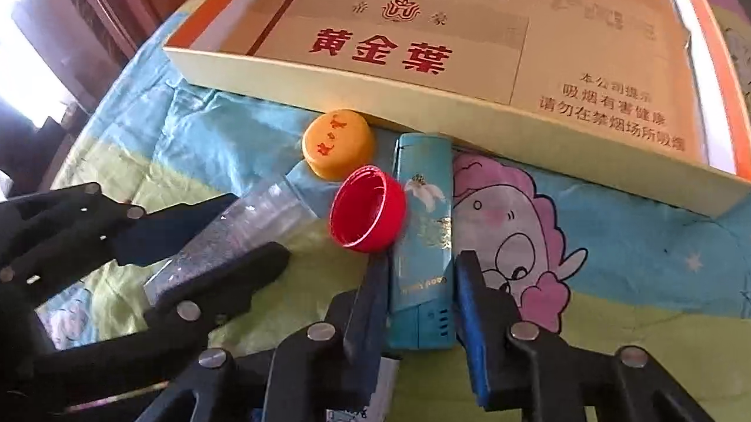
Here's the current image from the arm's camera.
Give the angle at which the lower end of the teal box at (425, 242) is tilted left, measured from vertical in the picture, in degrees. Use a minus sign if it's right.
1

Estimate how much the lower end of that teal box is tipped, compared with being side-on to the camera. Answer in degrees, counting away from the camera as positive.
-18

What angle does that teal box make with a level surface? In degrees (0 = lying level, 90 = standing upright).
1 degree

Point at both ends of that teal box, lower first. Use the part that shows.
(422, 350) and (427, 133)

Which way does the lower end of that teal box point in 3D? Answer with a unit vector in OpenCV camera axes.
x=-0.08, y=0.93, z=-0.36

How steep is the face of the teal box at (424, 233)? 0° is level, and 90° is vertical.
7 degrees

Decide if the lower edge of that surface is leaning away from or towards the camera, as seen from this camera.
Towards the camera

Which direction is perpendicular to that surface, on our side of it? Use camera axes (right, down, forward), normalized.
x=-0.06, y=-0.37, z=-0.93

